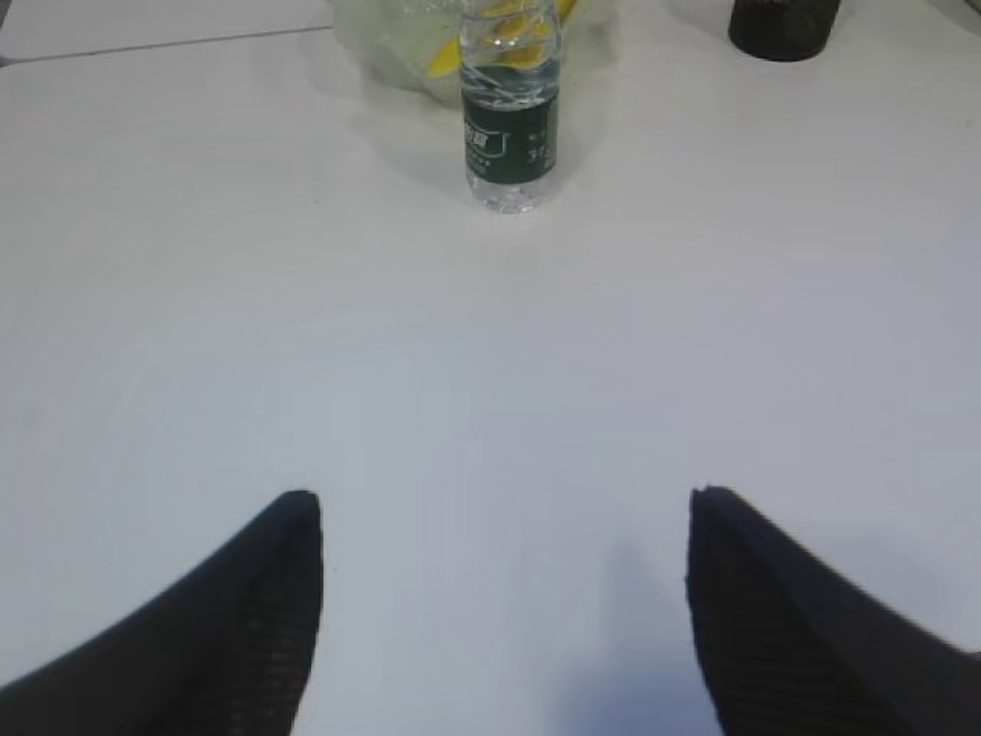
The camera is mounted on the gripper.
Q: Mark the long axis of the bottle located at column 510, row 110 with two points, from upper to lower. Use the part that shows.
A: column 513, row 0 and column 508, row 212
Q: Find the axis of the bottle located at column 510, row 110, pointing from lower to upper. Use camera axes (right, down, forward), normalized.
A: x=0.00, y=-0.64, z=-0.77
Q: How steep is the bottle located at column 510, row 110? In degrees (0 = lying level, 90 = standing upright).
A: 86 degrees
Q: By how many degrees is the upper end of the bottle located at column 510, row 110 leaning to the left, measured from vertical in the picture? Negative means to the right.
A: -1
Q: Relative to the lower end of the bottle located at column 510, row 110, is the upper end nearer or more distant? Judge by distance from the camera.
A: Nearer
